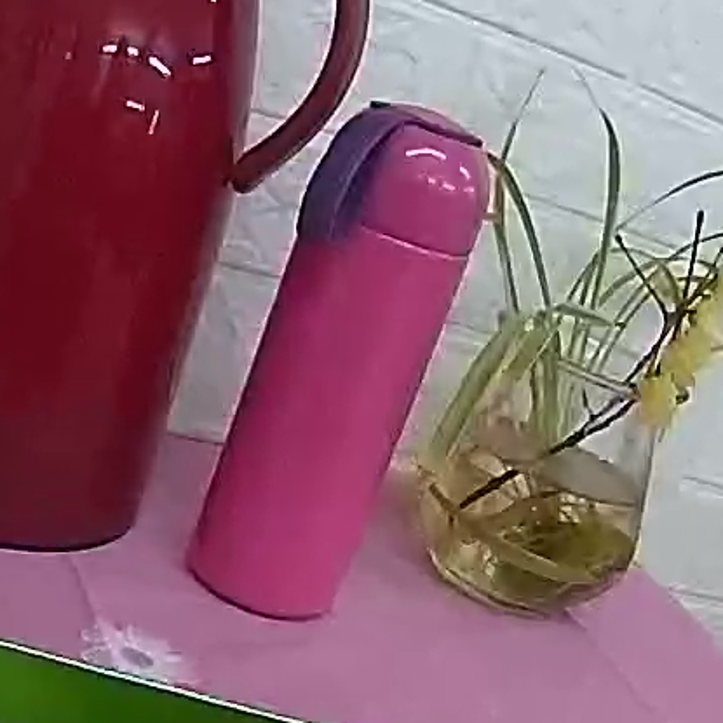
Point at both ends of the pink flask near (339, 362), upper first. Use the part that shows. (425, 109) and (250, 614)
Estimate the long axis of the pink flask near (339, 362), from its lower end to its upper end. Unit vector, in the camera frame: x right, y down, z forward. (0.32, -0.91, -0.27)
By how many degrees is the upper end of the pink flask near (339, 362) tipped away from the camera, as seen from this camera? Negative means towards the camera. -17
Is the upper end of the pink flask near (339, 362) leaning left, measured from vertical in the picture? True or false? False.
